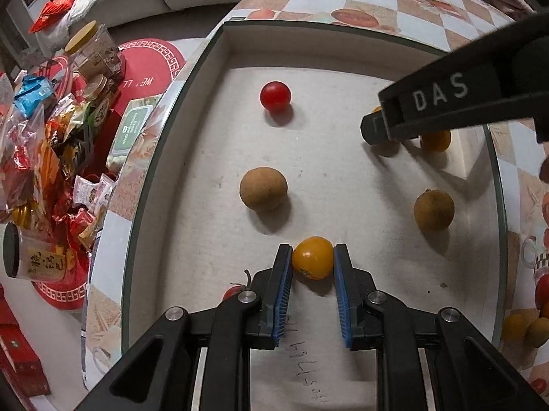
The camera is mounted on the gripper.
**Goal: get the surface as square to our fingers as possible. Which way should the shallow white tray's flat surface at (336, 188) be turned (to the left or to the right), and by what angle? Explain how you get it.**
Normal (right, down, forward): [-0.10, -0.26, -0.96]
Fingers: [0.14, -0.33, 0.93]
Result: Turn it 3° left.

